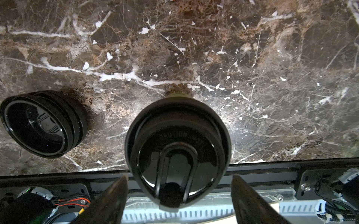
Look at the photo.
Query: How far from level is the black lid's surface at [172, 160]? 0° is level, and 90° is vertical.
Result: 4 degrees
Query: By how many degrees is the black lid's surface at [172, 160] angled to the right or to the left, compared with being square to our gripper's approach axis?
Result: to the left by 4 degrees
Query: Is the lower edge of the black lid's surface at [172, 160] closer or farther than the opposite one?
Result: farther
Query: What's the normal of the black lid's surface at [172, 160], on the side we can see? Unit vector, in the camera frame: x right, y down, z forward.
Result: (-0.06, 0.28, -0.96)
